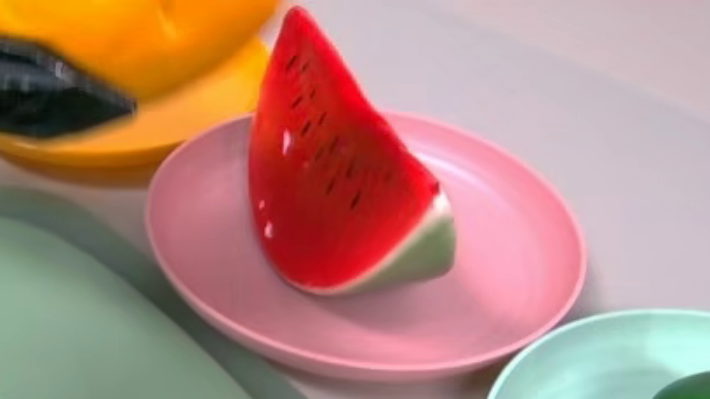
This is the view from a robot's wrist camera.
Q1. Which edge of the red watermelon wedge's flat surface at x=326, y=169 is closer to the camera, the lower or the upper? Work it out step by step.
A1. Normal (right, down, forward): [-0.76, -0.22, -0.61]
Result: lower

